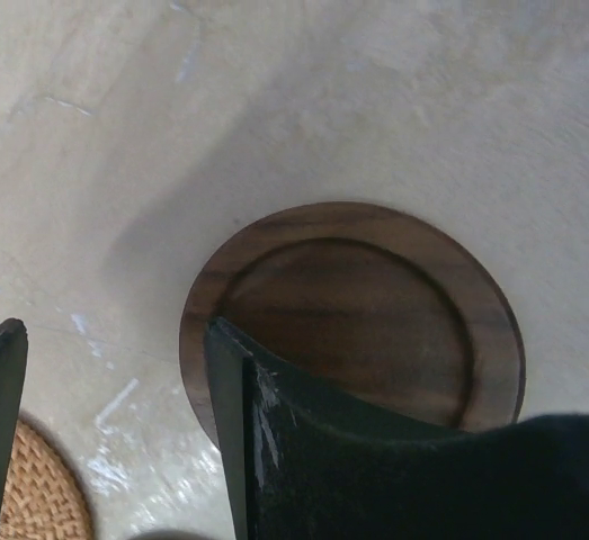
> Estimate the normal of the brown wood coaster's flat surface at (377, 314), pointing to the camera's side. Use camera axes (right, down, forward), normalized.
(-0.15, 0.02, -0.99)
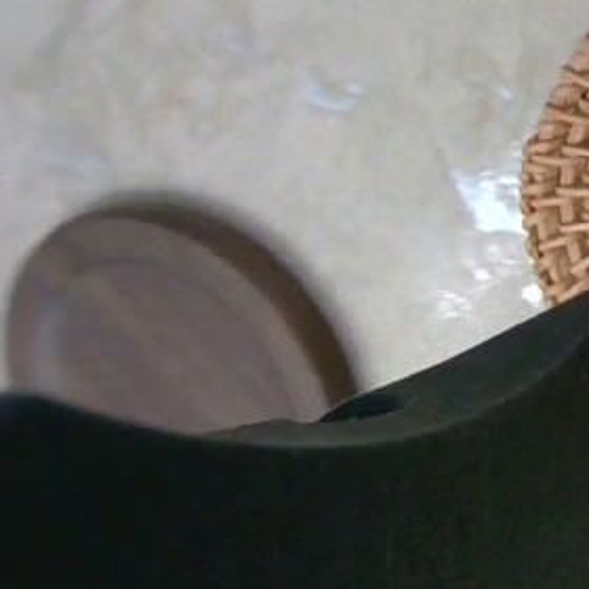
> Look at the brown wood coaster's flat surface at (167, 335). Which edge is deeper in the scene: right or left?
left
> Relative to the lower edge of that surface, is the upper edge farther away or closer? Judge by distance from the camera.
closer
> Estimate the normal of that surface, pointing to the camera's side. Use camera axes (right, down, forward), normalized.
(-0.70, 0.34, -0.63)
